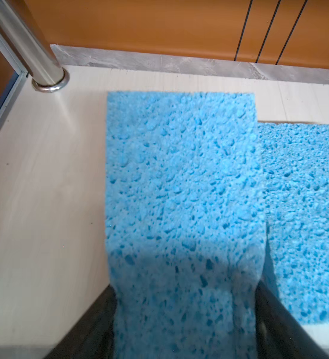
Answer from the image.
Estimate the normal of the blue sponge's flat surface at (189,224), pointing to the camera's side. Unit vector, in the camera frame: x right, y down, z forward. x=-0.09, y=-0.19, z=-0.98
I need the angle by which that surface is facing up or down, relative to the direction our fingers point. 39 deg up
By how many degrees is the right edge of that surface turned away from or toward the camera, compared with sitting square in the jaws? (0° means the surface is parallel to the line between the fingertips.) 1 deg away from the camera
